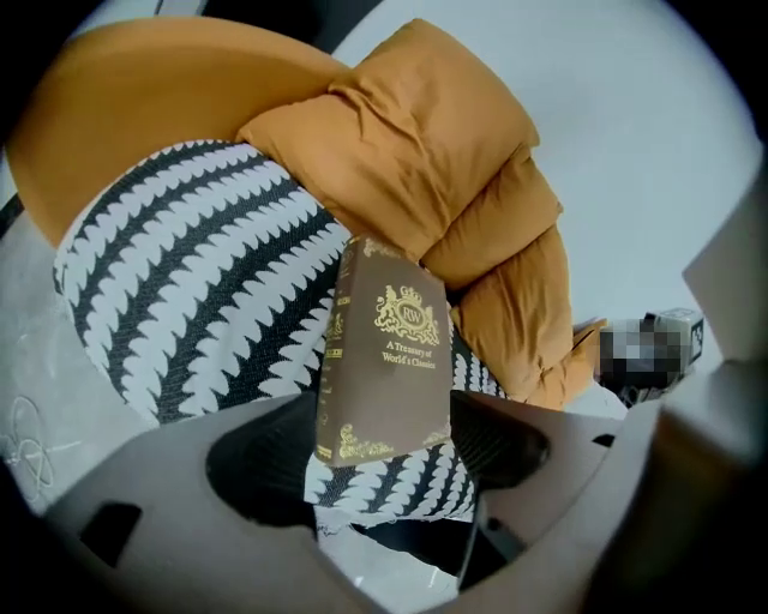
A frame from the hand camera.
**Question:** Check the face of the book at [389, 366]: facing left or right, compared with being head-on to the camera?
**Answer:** right

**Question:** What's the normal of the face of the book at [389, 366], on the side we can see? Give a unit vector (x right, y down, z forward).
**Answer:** [0.57, -0.30, -0.76]

